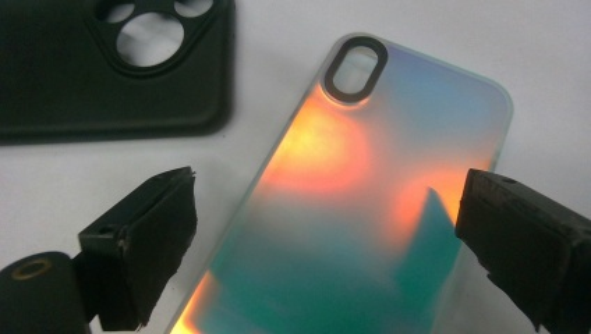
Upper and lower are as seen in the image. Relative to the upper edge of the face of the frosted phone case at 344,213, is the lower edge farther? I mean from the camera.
Nope.
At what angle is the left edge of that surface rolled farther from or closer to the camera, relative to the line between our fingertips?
Farther by 2°.
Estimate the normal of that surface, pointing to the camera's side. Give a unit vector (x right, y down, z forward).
[-0.03, -0.29, -0.96]
